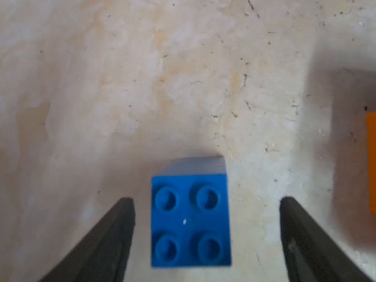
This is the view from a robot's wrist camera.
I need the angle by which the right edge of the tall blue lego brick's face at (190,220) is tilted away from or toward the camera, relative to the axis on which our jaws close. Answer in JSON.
{"direction": "none", "degrees": 0}
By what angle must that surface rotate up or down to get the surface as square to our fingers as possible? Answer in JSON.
{"turn": "down", "degrees": 39}
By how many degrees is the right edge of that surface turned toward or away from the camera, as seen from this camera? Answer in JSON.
{"direction": "toward", "degrees": 4}
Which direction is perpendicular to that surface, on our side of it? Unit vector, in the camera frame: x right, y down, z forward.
x=-0.08, y=0.02, z=-1.00
